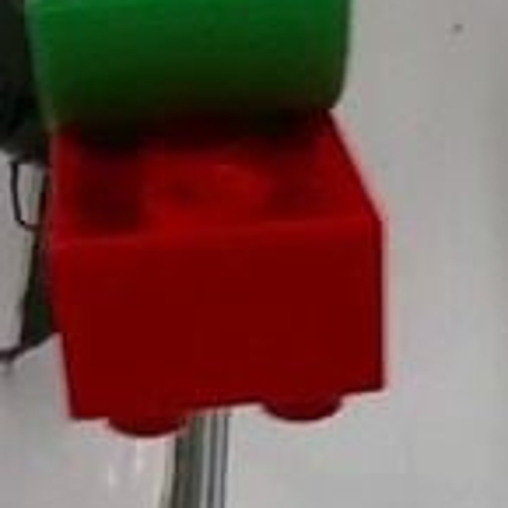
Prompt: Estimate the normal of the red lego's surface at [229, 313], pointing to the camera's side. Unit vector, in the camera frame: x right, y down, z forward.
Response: x=0.09, y=0.36, z=-0.93

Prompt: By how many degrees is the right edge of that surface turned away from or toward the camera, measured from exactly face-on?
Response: Away by 4 degrees

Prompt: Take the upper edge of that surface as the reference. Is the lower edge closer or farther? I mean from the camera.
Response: Farther

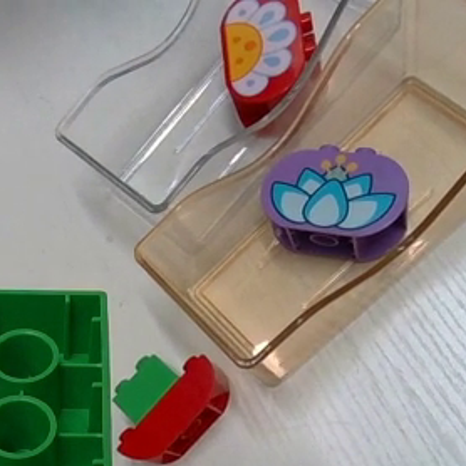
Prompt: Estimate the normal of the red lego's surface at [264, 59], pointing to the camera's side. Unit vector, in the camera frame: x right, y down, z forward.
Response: x=-0.22, y=-0.38, z=-0.90

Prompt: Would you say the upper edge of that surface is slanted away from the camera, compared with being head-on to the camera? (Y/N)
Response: Y

